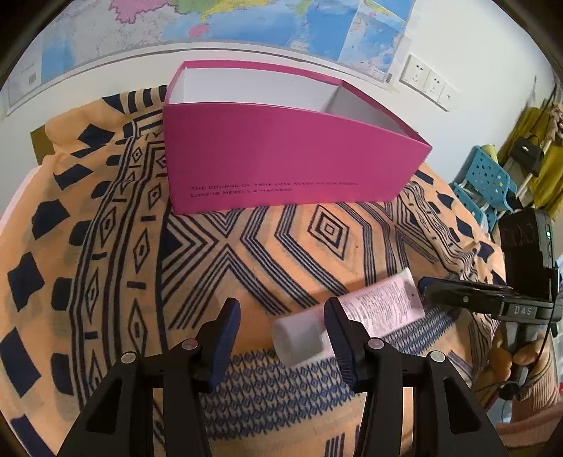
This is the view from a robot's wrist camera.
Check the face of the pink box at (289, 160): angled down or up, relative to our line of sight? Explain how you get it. Normal (right, down, forward): (0.31, 0.78, -0.54)
Result: down
